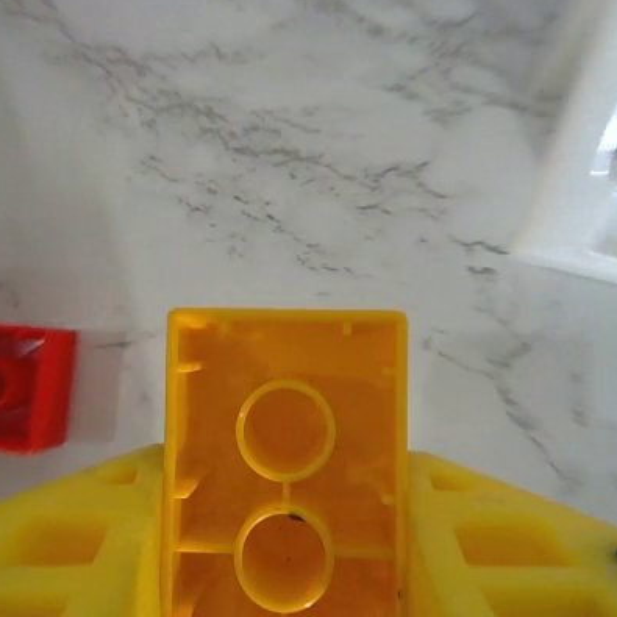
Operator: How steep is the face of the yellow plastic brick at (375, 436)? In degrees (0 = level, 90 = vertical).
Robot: 1 deg
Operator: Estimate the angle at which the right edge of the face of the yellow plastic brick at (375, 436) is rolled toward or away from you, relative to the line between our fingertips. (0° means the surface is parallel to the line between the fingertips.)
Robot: 7 deg toward me
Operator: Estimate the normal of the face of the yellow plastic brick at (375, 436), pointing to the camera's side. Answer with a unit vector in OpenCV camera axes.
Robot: x=-0.09, y=-0.07, z=-0.99
